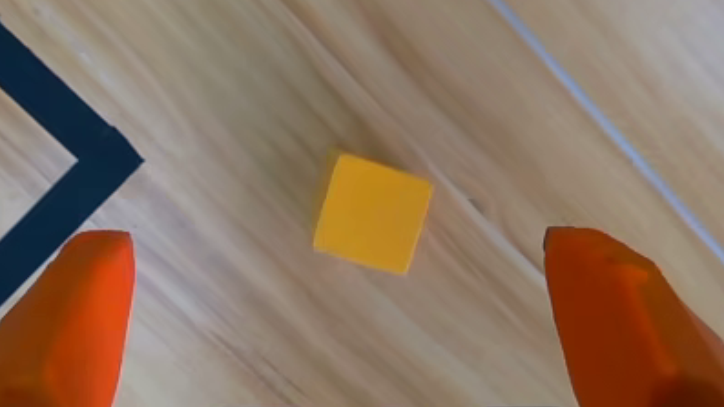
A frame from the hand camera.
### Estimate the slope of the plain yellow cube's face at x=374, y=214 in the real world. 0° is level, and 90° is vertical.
1 deg

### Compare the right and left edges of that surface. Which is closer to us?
left

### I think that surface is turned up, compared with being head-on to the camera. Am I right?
no

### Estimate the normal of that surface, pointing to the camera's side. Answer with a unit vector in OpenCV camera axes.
[0.14, 0.14, -0.98]

